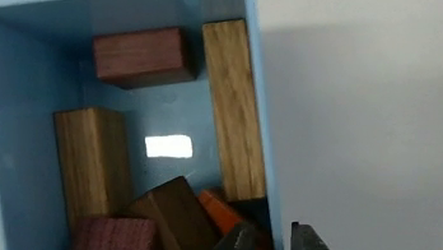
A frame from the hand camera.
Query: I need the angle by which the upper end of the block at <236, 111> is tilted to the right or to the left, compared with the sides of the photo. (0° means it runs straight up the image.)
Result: to the left by 8°
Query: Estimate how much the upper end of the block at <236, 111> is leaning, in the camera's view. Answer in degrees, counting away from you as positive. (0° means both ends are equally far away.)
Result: 5
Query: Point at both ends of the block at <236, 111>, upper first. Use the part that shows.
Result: <224, 21> and <247, 199>
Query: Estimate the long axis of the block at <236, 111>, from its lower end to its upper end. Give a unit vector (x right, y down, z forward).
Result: [-0.13, -0.99, 0.06]
